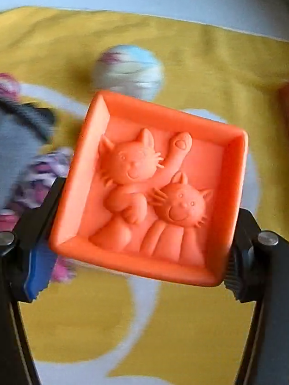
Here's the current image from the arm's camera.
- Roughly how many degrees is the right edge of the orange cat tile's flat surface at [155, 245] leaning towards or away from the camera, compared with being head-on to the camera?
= away by 9 deg
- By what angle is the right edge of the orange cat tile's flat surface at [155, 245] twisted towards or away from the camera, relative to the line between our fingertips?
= away by 5 deg
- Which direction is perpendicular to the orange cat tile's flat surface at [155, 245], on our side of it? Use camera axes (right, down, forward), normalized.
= [0.12, -0.12, -0.98]
